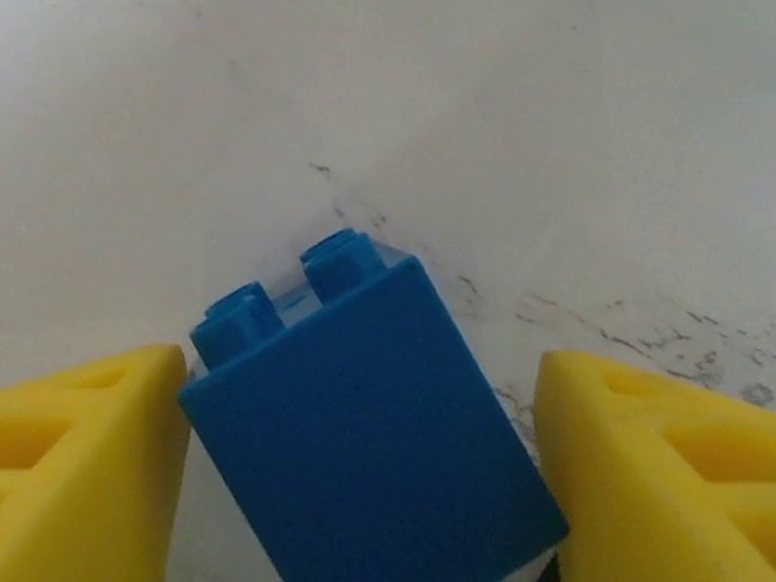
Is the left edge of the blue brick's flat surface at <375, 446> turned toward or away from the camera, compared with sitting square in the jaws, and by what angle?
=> 7 deg toward.
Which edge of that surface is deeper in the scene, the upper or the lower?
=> Lower.
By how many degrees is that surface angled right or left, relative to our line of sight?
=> 8 deg right.
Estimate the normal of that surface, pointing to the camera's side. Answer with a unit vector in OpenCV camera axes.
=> x=0.15, y=0.17, z=-0.97
